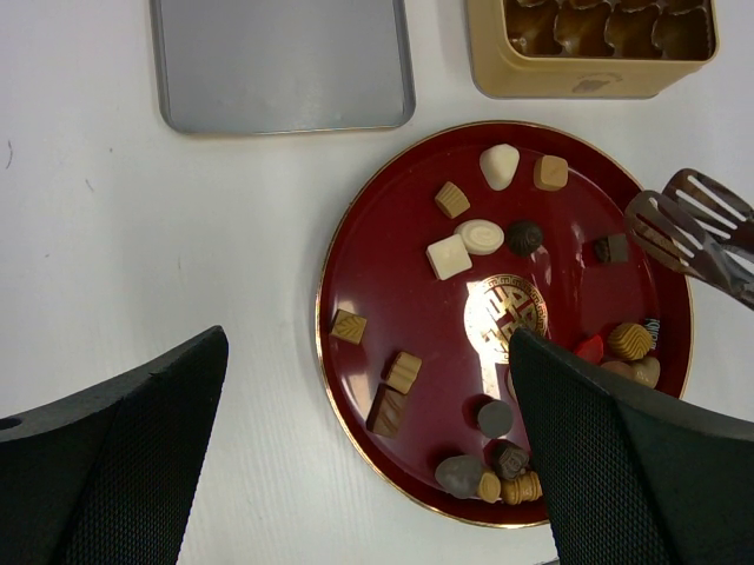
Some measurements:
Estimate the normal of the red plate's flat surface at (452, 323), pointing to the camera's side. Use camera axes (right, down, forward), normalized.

x=0.18, y=-0.07, z=-0.98

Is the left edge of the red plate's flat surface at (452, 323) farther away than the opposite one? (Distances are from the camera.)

no

